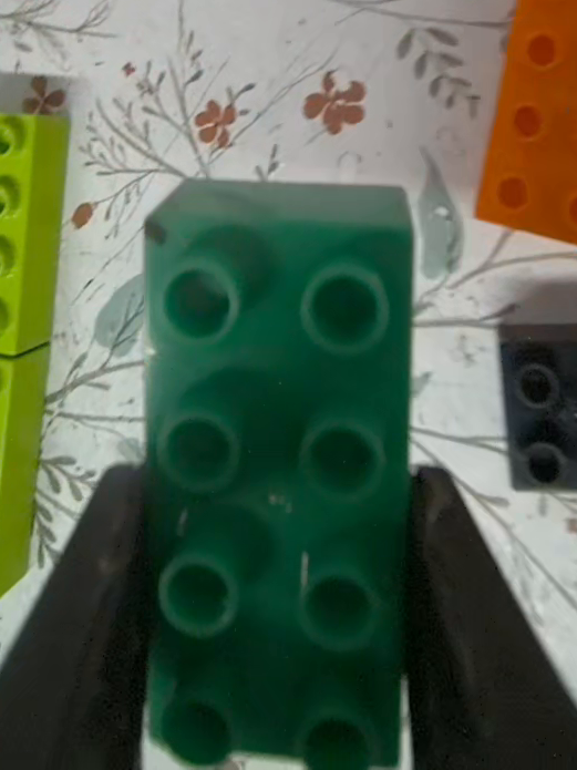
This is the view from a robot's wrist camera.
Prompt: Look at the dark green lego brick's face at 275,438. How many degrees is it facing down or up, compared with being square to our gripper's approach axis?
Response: Up by 32 deg.

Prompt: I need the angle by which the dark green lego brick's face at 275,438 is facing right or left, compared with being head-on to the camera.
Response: Left by 3 deg.

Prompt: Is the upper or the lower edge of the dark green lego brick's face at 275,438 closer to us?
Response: The upper edge.

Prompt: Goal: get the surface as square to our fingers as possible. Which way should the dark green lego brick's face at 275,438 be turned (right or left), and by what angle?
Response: Turn it right by 3 deg.

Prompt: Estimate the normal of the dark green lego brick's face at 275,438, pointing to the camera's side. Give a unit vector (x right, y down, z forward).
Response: x=-0.03, y=0.25, z=-0.97

